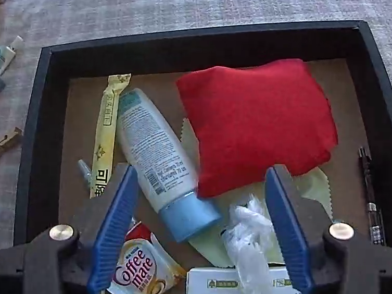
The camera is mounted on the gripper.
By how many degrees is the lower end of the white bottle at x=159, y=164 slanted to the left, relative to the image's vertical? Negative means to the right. -26
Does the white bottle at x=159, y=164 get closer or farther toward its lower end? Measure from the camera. closer
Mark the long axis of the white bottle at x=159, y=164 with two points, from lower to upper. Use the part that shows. x=195, y=235 and x=126, y=92
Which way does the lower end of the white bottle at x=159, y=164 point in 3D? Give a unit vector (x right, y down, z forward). x=0.45, y=0.81, z=-0.39
